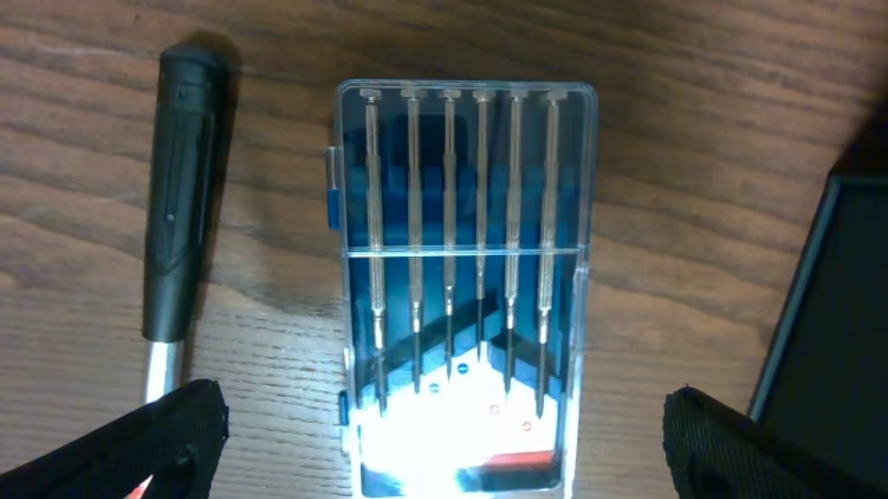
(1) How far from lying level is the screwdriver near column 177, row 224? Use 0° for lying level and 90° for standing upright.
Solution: 2°.
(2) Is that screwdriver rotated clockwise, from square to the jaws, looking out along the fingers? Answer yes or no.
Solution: Yes.
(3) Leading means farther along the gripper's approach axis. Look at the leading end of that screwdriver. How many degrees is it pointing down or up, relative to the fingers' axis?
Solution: 72° up.
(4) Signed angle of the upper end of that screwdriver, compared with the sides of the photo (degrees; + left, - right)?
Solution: -6
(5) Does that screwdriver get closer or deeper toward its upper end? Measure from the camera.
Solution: Closer.
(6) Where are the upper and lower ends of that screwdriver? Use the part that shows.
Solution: column 197, row 47 and column 158, row 401
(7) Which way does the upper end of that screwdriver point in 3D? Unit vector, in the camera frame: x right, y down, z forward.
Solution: (0.19, -0.97, -0.14)
